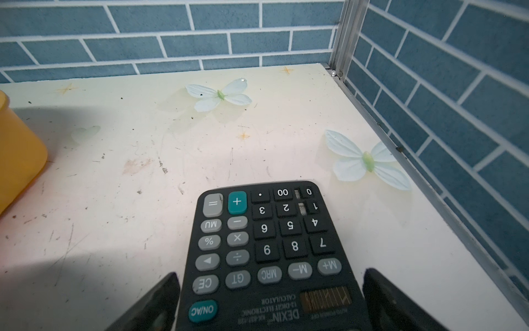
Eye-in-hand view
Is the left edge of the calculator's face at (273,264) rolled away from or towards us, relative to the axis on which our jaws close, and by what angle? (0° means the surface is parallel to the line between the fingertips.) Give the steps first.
Normal (right, down, forward): x=-0.02, y=-0.75, z=-0.66
Line between the fingertips: x=1.00, y=0.00, z=-0.01
Result: away by 1 degree

